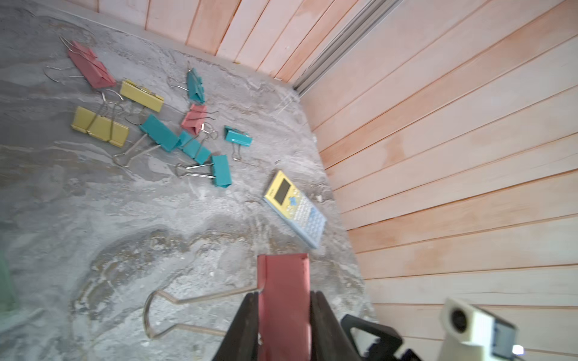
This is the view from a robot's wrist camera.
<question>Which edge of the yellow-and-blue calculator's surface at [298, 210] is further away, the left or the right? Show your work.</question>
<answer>Normal (right, down, forward): x=0.67, y=-0.34, z=-0.66
Result: right</answer>
